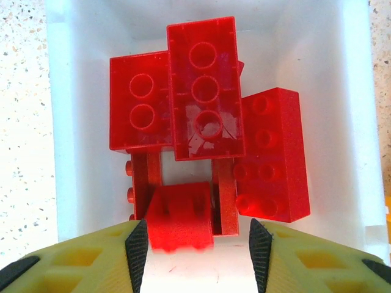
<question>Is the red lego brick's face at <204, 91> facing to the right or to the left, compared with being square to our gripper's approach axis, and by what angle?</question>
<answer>6 degrees to the left</answer>
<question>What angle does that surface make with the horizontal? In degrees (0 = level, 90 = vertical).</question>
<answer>3 degrees</answer>
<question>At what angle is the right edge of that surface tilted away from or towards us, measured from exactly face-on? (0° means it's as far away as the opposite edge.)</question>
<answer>4 degrees towards us</answer>
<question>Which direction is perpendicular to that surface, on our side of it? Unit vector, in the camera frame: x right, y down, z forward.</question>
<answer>(-0.11, -0.03, -0.99)</answer>
